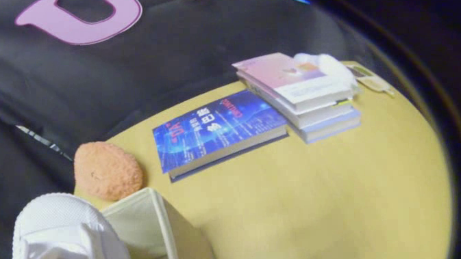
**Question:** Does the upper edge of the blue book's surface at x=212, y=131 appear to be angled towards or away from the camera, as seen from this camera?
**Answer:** Away

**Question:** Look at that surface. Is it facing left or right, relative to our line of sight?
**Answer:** Left

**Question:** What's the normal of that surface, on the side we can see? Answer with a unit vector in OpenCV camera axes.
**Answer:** (-0.28, -0.73, -0.63)

